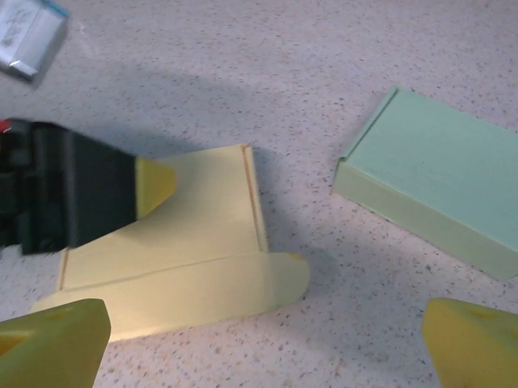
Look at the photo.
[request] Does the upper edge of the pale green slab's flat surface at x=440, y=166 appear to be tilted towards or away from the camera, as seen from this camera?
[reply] away
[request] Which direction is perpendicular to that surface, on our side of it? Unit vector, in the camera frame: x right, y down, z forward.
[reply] [-0.10, -0.50, -0.86]
